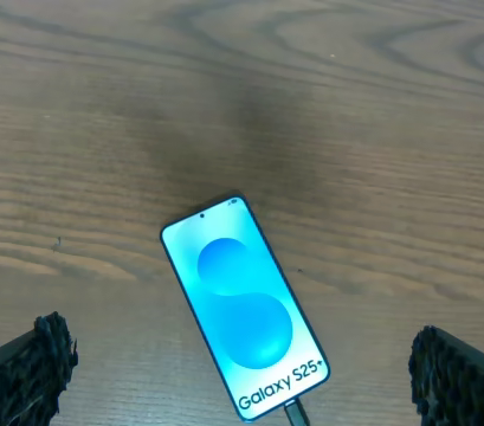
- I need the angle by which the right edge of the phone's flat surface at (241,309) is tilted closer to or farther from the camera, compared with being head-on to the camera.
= 2 degrees farther
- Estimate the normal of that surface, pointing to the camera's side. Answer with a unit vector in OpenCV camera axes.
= x=0.04, y=-0.27, z=-0.96
